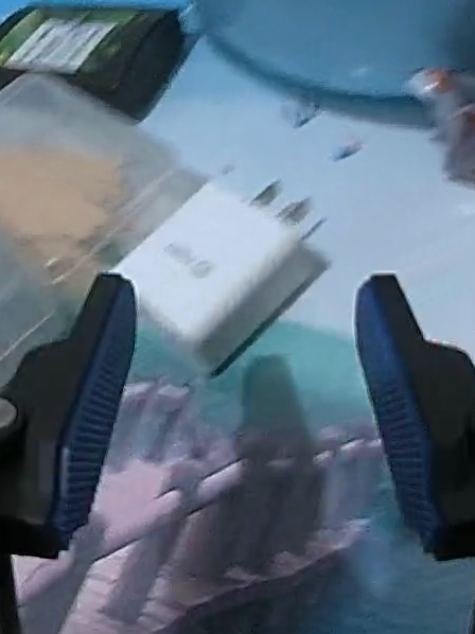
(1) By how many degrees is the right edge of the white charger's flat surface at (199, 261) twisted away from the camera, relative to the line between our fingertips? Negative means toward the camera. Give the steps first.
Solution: Normal (right, down, forward): [-0.20, -0.46, -0.86]
Line between the fingertips: [1.00, 0.00, -0.01]
Result: -11
